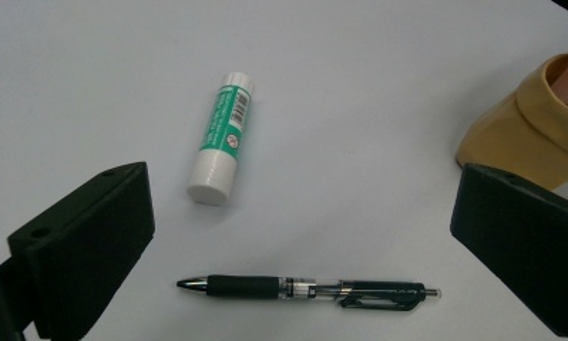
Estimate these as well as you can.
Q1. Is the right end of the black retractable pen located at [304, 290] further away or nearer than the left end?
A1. further away

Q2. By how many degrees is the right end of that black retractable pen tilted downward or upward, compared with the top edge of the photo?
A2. 4 deg down

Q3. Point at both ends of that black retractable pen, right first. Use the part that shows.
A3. [441, 299] and [177, 282]

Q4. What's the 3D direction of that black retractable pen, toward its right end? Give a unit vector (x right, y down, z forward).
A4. [0.98, 0.11, 0.13]

